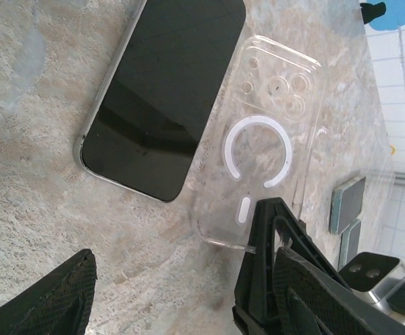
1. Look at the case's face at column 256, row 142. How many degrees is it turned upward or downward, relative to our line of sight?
8 degrees down
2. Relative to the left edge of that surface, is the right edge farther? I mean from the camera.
Yes
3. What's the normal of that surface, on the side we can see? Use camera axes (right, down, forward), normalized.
x=0.74, y=0.12, z=-0.66
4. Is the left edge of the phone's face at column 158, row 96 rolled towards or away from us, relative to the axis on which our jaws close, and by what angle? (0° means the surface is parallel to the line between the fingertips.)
44 degrees towards
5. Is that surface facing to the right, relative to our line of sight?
Yes
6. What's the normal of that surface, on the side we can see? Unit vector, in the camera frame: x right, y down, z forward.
x=0.74, y=0.14, z=-0.66
